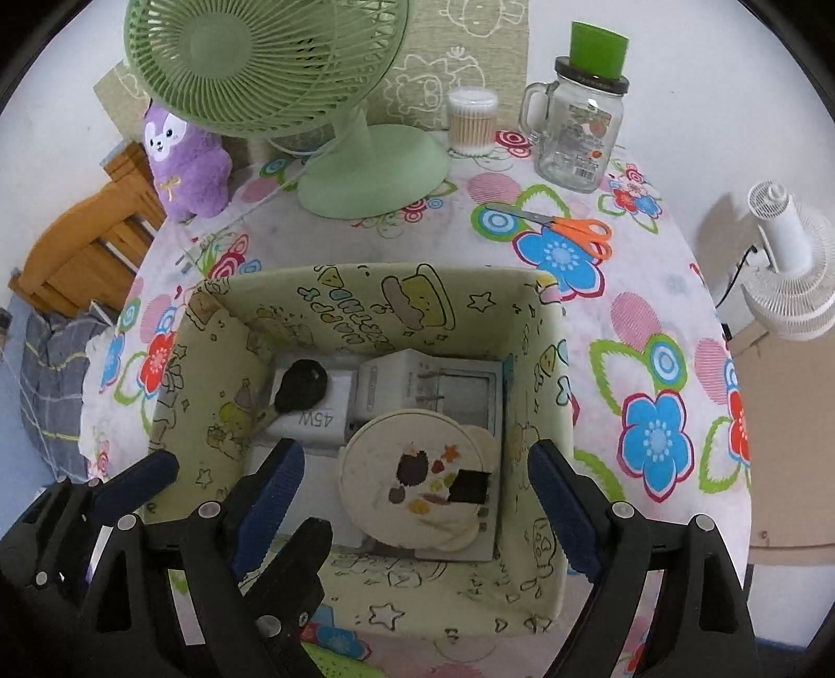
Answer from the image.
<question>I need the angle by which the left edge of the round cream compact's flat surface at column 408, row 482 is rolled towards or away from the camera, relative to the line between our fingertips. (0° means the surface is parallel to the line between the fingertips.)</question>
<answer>Towards the camera by 2 degrees.</answer>
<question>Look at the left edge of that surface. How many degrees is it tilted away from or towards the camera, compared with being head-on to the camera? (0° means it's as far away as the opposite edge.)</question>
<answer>Towards the camera by 1 degree.</answer>
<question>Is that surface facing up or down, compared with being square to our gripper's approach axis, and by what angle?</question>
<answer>Up by 31 degrees.</answer>
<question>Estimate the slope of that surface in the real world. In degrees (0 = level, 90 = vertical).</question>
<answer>10 degrees.</answer>
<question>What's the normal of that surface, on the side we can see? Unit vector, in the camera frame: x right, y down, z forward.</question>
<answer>x=0.04, y=-0.32, z=-0.95</answer>
